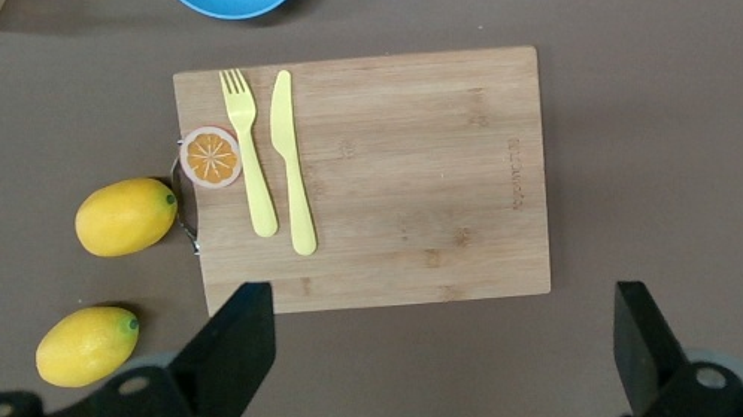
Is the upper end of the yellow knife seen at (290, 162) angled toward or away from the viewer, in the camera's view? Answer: Toward the viewer.
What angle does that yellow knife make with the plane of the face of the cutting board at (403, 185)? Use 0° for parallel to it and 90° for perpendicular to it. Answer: 0 deg.
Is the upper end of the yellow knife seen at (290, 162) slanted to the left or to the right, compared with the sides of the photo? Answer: To the left.
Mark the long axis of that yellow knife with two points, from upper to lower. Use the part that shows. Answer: (275, 71) and (306, 254)
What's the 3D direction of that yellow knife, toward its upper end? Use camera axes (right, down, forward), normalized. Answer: (-0.17, -0.94, -0.31)
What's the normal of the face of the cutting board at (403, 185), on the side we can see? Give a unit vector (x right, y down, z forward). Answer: (-0.17, 0.34, -0.92)
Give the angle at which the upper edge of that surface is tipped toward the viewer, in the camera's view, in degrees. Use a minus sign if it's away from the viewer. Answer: 18
